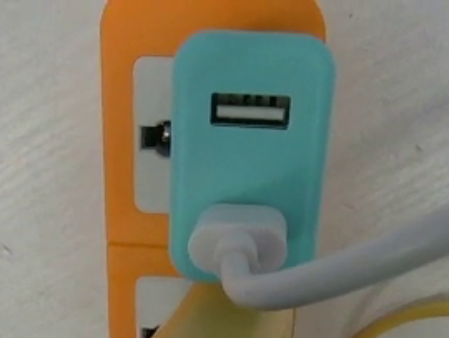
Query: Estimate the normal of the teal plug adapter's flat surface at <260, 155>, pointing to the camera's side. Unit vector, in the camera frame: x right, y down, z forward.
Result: (-0.08, 0.09, -0.99)
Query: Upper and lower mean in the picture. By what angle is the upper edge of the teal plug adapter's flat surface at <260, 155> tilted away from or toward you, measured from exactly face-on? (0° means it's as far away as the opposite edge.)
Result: toward by 4°
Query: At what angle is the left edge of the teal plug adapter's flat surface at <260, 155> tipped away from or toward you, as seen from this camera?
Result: away by 2°
